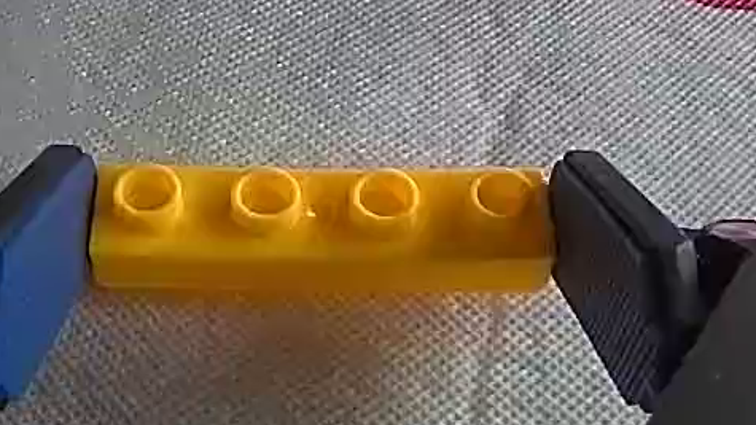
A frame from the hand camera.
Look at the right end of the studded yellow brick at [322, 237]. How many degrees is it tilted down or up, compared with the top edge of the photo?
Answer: Down by 1°.
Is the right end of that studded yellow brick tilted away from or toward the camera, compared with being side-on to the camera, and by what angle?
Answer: 0°.
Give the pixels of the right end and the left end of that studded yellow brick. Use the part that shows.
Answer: [554, 235] and [89, 230]
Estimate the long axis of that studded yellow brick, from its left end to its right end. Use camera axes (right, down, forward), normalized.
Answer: [1.00, 0.01, 0.05]
